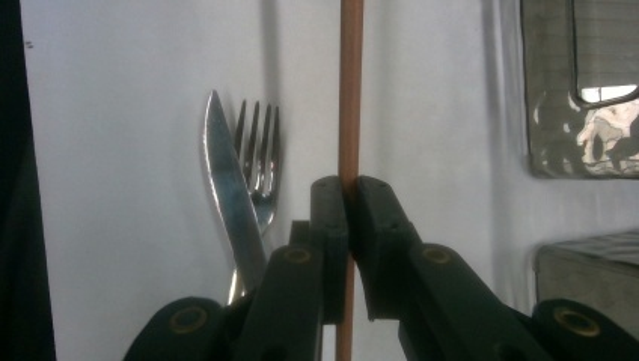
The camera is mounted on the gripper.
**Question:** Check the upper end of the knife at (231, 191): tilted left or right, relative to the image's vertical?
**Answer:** Left

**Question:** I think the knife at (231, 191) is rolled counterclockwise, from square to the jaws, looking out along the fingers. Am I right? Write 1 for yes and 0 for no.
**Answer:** 1

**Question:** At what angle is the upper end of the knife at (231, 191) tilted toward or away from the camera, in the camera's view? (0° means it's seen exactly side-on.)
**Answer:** Toward the camera by 2°

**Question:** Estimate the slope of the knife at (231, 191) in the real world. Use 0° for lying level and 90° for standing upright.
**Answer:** 0°

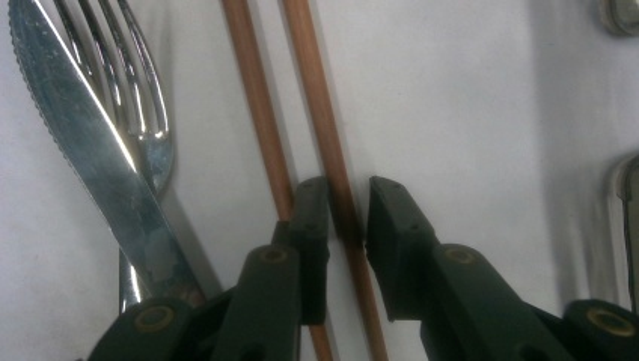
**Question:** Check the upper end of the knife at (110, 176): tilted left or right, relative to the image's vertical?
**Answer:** Left

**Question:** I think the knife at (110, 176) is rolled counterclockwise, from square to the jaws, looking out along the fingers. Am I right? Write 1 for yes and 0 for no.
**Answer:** 1

